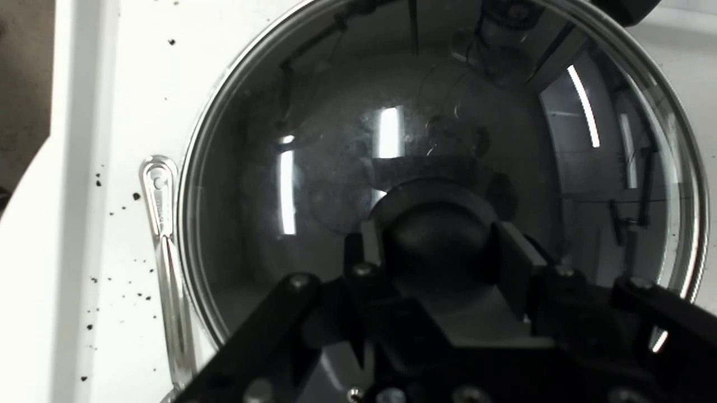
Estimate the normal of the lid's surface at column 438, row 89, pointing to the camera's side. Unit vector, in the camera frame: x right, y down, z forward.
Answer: x=-0.07, y=0.06, z=-1.00
